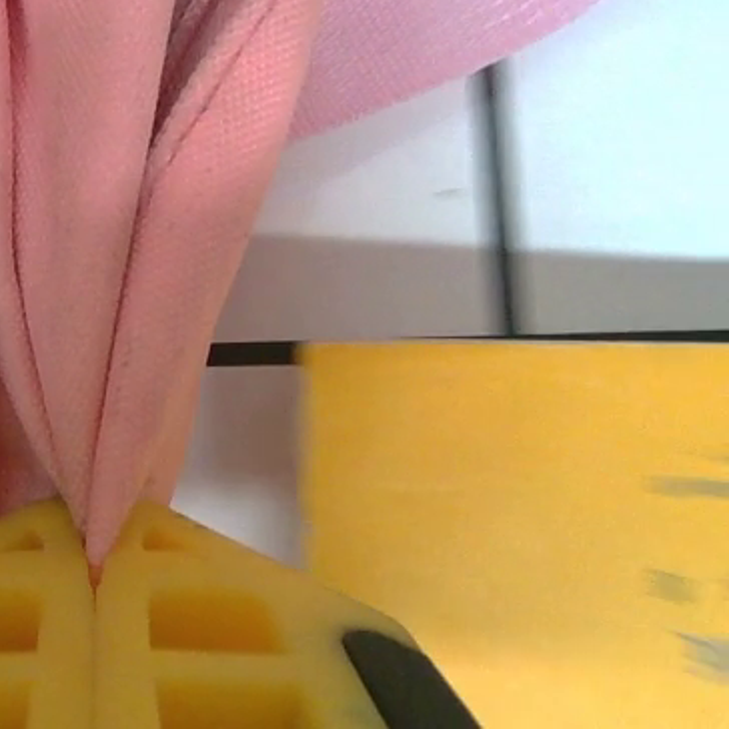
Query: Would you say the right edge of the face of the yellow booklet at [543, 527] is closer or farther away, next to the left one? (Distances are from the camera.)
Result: Farther away
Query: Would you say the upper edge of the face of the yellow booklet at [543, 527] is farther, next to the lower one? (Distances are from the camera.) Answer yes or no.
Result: No
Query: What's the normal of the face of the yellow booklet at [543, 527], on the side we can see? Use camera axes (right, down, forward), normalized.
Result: x=0.09, y=0.08, z=-0.99
